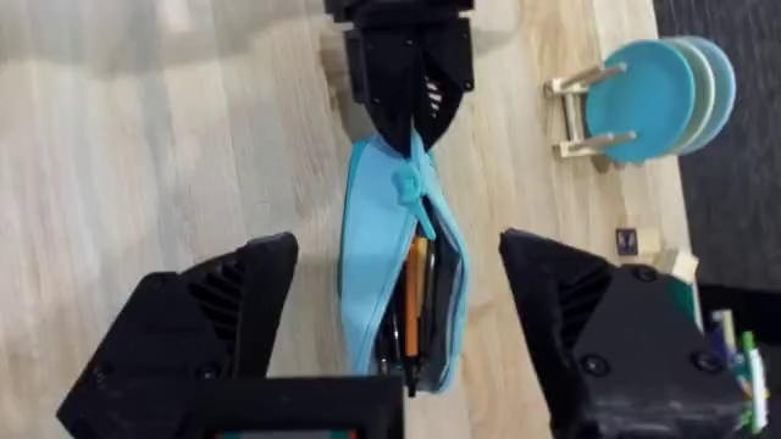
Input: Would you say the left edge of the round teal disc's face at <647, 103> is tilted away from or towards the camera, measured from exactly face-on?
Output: Away.
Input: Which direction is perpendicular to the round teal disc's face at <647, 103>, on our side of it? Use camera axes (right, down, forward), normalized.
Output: x=-0.90, y=0.09, z=-0.42
